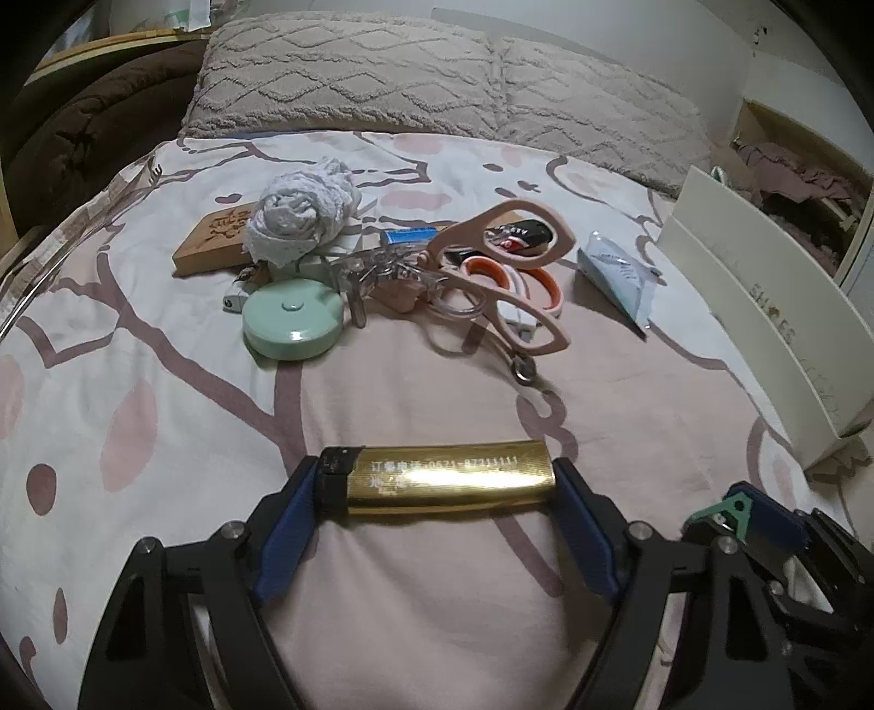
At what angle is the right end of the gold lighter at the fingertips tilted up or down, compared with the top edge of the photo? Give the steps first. Ends: right column 553, row 469; left column 317, row 483
Result: Up by 3°.
